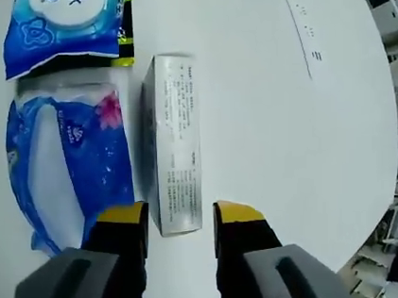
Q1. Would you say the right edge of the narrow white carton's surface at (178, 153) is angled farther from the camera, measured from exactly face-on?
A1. yes

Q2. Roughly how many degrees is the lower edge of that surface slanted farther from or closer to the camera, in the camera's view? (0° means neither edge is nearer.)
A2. farther by 4 degrees

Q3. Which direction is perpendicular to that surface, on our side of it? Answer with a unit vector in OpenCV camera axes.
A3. (0.39, 0.05, -0.92)

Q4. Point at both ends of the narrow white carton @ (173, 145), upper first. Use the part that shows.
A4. (169, 54) and (178, 235)

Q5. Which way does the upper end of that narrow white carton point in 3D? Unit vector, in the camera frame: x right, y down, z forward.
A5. (-0.06, -1.00, -0.05)

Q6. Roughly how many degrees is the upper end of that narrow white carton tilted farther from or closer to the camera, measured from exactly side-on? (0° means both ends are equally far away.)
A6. closer by 2 degrees

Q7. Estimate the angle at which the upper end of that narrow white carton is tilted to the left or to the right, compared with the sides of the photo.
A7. left by 3 degrees

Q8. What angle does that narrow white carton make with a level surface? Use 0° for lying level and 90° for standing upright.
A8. 2 degrees

